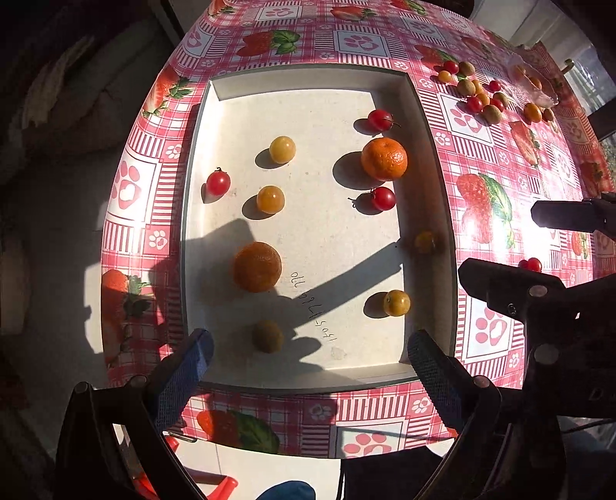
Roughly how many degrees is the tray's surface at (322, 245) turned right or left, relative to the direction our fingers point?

2° left

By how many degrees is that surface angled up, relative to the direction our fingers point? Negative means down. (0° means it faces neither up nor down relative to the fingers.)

20

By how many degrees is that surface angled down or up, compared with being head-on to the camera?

9° up

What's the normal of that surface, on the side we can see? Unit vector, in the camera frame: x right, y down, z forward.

(-0.02, -0.14, -0.99)

